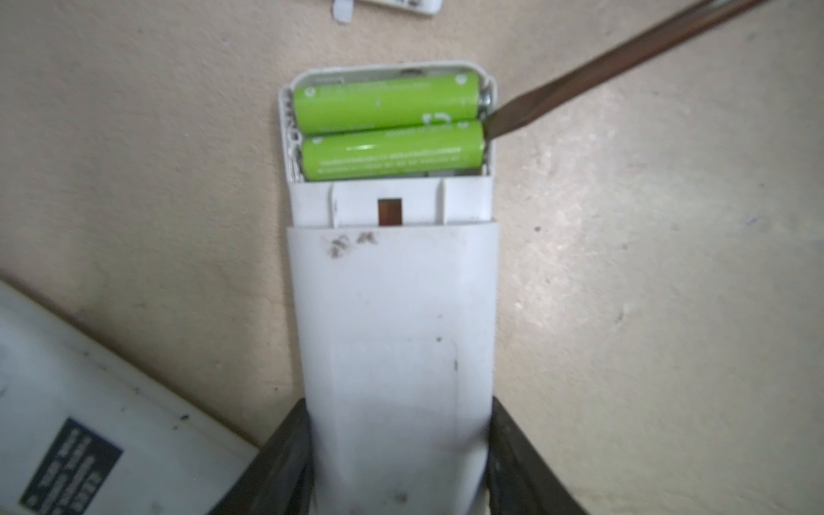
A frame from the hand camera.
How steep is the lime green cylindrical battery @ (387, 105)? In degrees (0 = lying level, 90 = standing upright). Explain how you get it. Ends: left (295, 115); right (480, 95)
Axis, right to left (right, down, forward): x=-0.99, y=0.10, z=-0.04
Up: x=0.05, y=0.26, z=-0.96
Result: 0°
